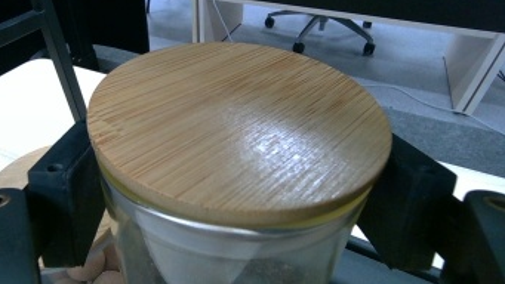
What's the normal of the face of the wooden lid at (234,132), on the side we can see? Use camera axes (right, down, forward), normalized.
(0.14, -0.74, -0.66)

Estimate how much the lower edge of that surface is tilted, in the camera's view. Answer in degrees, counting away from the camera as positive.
-49

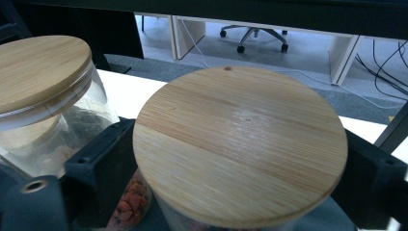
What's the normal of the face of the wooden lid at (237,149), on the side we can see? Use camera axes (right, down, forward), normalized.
(-0.04, -0.71, -0.70)

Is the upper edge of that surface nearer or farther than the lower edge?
Farther.

